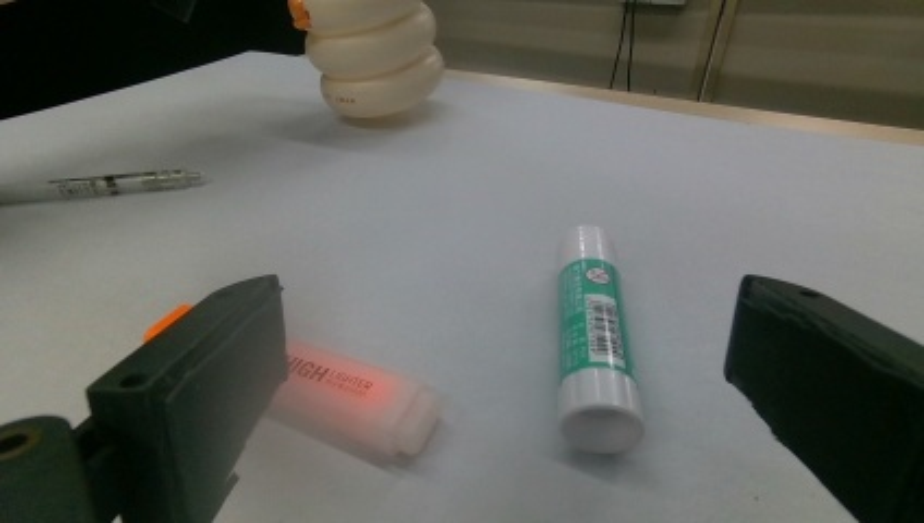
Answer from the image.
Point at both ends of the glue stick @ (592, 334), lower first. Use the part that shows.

(603, 452) and (582, 225)

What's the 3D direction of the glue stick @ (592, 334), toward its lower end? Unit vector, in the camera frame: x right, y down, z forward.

x=-0.14, y=0.62, z=-0.77

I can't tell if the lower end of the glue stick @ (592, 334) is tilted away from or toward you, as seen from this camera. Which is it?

Toward.

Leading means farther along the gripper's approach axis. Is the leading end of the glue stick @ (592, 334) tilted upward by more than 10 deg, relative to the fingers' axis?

Yes.

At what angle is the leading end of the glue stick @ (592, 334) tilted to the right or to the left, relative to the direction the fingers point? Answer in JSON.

{"direction": "right", "degrees": 9}

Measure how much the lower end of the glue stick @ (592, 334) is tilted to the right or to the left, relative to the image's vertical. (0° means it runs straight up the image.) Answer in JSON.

{"direction": "right", "degrees": 5}

